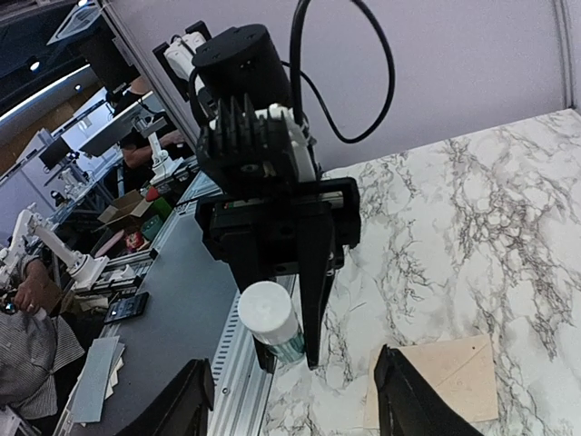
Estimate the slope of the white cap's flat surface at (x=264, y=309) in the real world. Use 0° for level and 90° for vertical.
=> 36°.
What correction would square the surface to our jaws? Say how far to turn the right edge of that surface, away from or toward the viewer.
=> Turn it away from the viewer by 3°.
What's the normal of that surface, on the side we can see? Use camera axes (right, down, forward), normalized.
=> (-0.04, -0.41, -0.91)
